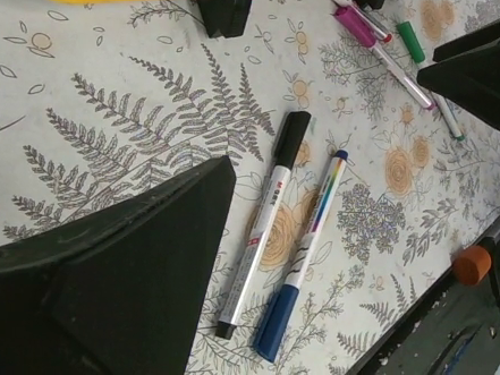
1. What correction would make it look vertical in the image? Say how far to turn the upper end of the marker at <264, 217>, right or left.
turn it 19 degrees left
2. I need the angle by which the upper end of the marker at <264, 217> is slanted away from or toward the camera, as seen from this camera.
16 degrees away from the camera
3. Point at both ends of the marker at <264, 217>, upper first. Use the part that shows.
<301, 110> and <224, 338>
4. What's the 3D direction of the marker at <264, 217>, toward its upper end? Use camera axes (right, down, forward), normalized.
(0.31, -0.90, 0.31)
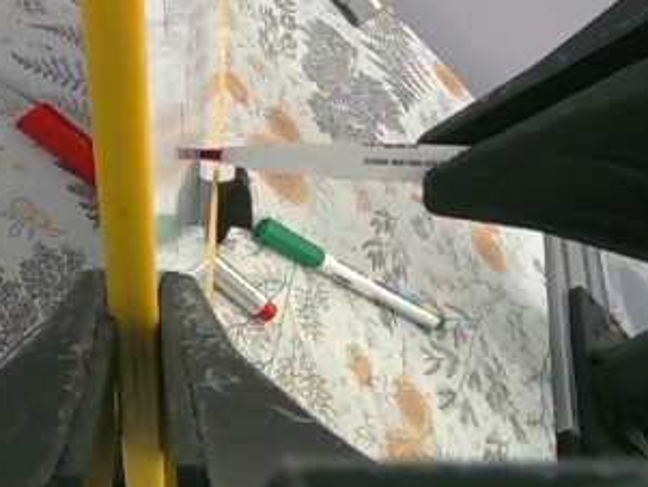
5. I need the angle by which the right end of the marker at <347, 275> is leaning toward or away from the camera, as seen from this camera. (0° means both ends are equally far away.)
44 degrees away from the camera
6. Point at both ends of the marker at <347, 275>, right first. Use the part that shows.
<442, 328> and <256, 225>
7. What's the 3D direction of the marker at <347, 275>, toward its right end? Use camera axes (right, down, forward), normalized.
(0.65, 0.37, 0.67)
